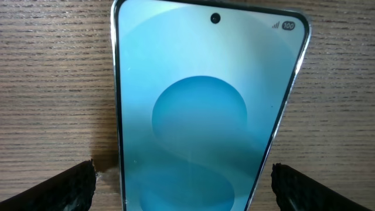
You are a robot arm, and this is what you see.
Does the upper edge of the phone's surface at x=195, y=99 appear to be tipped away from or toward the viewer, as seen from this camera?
toward
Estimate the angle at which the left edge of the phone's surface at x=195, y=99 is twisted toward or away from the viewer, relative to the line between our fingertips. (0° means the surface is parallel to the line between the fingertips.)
toward by 3°
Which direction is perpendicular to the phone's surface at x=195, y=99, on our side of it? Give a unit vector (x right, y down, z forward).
[0.05, 0.40, -0.92]
